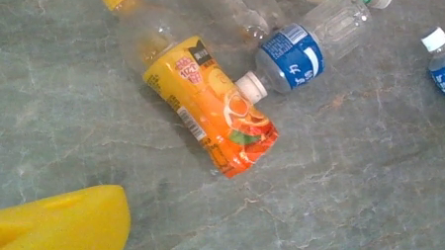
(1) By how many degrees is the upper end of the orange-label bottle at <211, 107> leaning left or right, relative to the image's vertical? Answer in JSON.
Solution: {"direction": "left", "degrees": 39}
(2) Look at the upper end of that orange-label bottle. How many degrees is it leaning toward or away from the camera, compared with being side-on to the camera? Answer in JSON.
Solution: {"direction": "none", "degrees": 0}
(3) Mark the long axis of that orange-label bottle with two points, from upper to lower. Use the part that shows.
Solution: <166, 51> and <255, 161>
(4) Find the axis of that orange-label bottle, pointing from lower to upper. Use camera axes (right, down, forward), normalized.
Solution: (-0.63, -0.78, -0.05)
